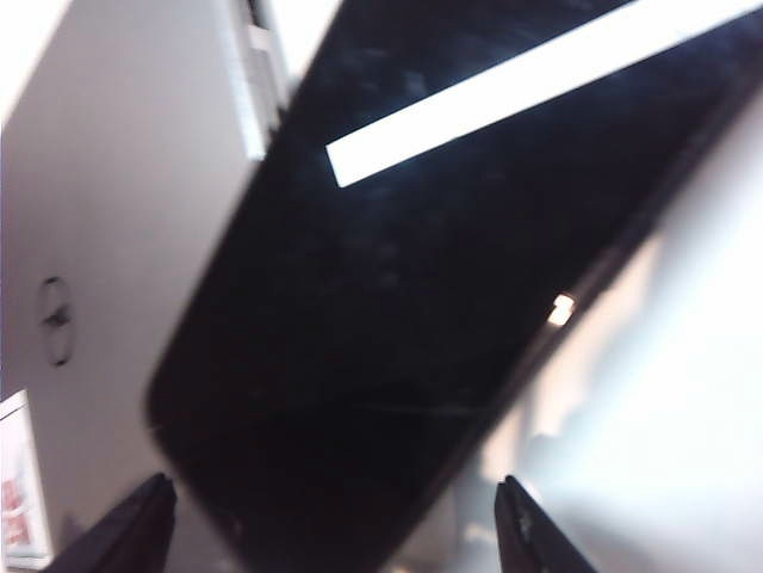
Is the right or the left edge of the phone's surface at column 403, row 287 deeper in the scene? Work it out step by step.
Normal (right, down, forward): x=-0.53, y=0.00, z=-0.85
Result: left

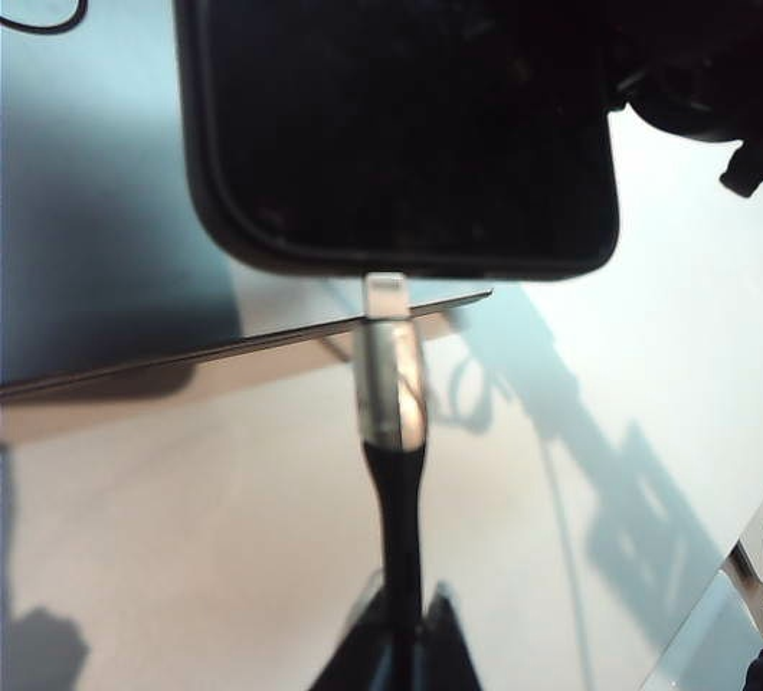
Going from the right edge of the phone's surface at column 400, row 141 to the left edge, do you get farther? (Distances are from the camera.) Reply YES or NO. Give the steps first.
Normal (right, down, forward): x=0.43, y=-0.10, z=-0.90
Result: NO

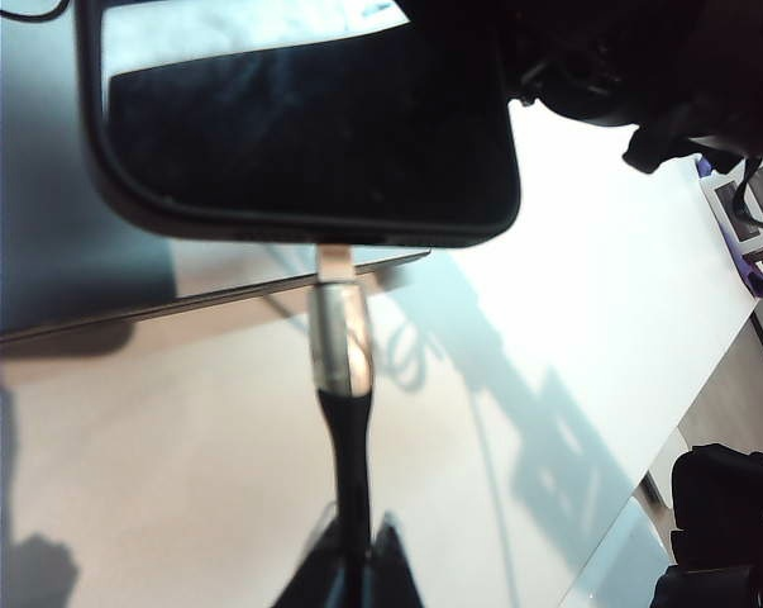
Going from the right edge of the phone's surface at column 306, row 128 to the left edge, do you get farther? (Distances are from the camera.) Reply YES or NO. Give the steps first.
Normal (right, down, forward): x=0.46, y=-0.20, z=-0.87
Result: NO

